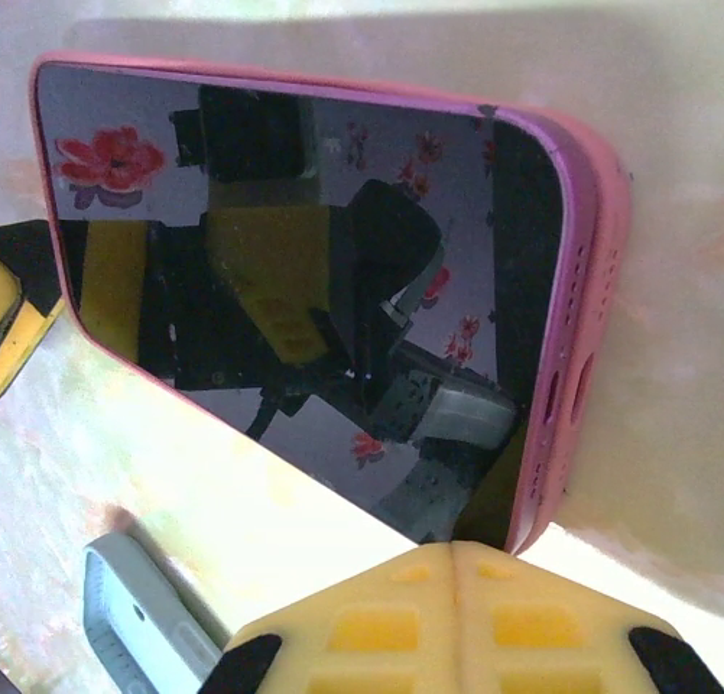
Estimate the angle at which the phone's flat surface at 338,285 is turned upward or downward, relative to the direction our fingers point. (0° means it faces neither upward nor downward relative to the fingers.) Up by 8 degrees.
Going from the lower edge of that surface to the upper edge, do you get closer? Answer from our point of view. Yes.
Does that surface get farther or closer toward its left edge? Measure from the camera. Farther.
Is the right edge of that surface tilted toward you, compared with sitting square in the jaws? Yes.
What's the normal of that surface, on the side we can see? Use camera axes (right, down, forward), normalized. [-0.66, 0.25, -0.71]
